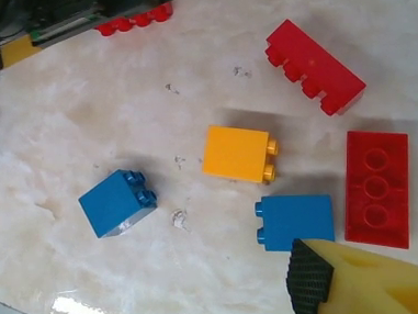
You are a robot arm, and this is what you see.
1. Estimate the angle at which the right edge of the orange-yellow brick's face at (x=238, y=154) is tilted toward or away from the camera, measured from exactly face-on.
10 degrees toward the camera
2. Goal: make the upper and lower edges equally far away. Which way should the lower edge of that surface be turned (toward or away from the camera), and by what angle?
turn it 7 degrees away from the camera
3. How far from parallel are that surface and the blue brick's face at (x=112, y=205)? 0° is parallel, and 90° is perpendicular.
2 degrees
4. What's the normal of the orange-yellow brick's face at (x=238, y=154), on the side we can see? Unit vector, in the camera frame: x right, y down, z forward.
x=-0.23, y=-0.11, z=-0.97
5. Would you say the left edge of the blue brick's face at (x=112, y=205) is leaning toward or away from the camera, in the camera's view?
away from the camera
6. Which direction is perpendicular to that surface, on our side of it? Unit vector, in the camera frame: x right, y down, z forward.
x=-0.23, y=-0.08, z=-0.97
